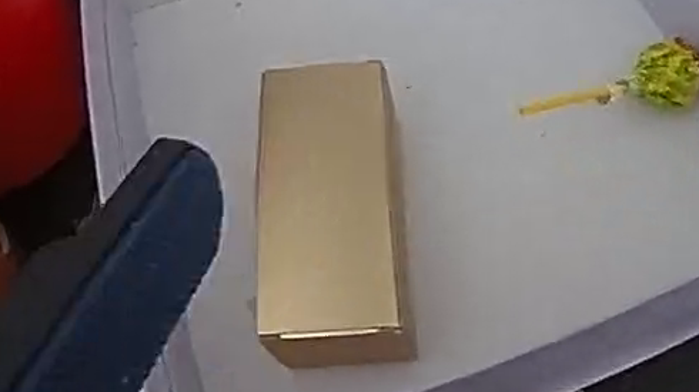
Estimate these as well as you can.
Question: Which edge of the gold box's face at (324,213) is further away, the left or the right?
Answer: Left.

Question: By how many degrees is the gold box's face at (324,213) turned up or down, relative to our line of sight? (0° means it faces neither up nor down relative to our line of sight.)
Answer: 27 degrees up.

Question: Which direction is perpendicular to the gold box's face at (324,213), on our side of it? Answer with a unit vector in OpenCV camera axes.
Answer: [-0.15, -0.46, -0.88]

